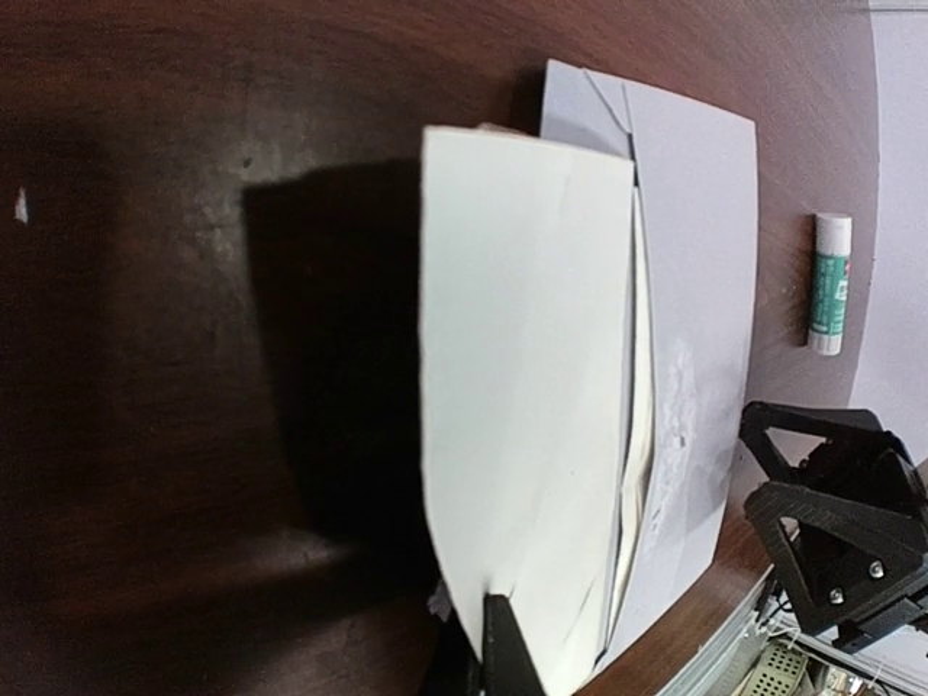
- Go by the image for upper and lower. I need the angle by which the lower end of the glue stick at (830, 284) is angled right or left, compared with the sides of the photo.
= Left by 4 deg.
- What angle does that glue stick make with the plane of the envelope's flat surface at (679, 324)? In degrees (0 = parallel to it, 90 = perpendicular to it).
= 0 deg.
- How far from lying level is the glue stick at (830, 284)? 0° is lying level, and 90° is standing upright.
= 1 deg.
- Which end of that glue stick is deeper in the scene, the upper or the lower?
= The lower end.
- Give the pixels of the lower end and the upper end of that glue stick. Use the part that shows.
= (823, 354) and (833, 213)
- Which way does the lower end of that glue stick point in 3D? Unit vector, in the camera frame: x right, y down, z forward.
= x=0.14, y=0.93, z=0.33
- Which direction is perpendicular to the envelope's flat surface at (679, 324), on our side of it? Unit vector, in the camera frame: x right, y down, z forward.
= x=0.60, y=0.19, z=-0.77
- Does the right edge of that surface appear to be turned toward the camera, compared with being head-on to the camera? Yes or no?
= No.
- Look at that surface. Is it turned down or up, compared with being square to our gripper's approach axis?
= Up.
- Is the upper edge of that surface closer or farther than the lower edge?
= Closer.
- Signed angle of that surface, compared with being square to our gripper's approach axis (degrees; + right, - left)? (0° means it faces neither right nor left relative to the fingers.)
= 39
